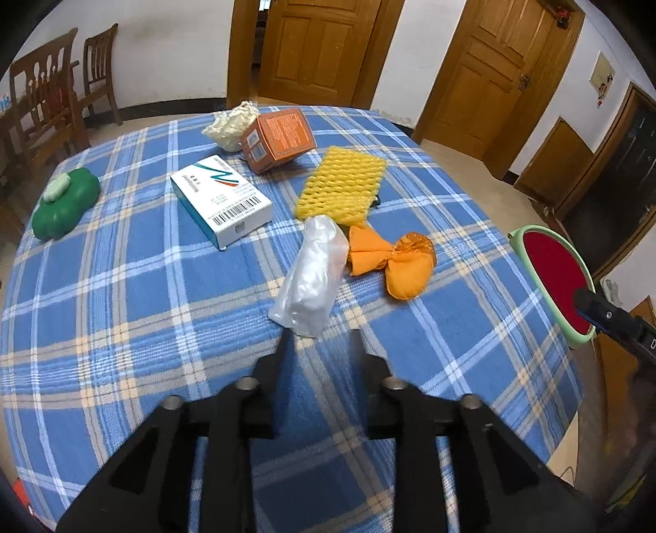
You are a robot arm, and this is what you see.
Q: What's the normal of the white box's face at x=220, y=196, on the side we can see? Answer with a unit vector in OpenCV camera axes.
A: [0.20, -0.55, -0.81]
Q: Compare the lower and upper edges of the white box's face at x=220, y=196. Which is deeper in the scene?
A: Upper.
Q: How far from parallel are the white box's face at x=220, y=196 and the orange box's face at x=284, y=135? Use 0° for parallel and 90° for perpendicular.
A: 41°.
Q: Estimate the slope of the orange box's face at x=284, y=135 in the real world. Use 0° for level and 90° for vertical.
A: 42°.
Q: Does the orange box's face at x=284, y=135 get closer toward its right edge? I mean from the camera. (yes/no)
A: No.
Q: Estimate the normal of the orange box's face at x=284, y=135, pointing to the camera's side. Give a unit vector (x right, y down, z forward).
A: [0.59, 0.04, -0.81]
